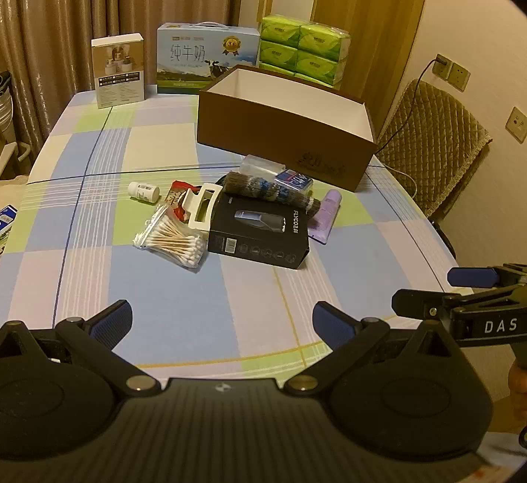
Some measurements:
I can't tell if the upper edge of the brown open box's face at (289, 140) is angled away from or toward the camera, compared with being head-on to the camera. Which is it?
Toward

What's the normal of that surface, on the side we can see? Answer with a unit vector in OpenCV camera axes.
x=-0.26, y=0.72, z=-0.64

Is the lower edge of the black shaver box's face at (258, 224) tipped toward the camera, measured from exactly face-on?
Yes

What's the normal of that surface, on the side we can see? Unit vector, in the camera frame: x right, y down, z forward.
x=0.19, y=-0.61, z=-0.77

